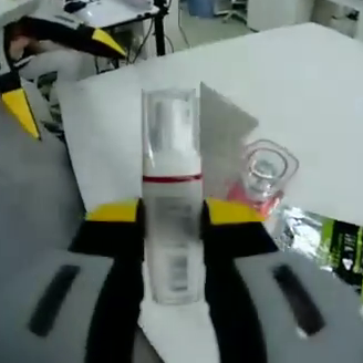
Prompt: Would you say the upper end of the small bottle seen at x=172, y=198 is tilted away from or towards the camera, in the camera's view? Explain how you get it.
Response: Ends: upper x=167, y=90; lower x=179, y=304
Axis, lower to upper (right, down, forward): [-0.04, -0.97, -0.23]
Result: towards the camera

